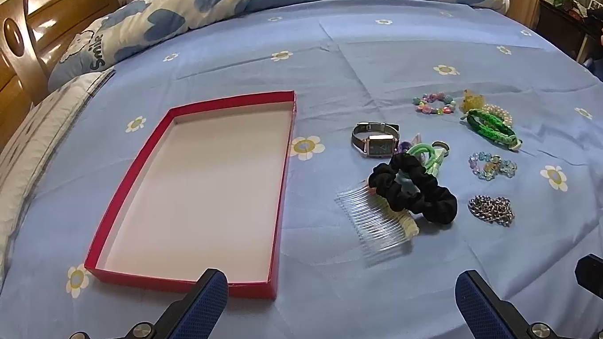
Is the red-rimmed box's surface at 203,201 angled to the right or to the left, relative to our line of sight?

left

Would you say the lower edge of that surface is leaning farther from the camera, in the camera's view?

no

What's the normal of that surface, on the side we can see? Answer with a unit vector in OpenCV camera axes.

(-0.12, -0.72, -0.69)

